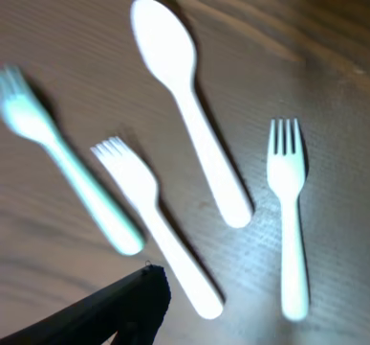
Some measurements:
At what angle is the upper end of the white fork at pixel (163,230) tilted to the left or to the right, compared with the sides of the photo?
30 degrees left
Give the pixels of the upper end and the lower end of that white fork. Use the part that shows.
(110,138) and (215,318)
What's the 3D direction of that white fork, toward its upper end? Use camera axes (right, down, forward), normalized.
[-0.45, -0.89, -0.02]
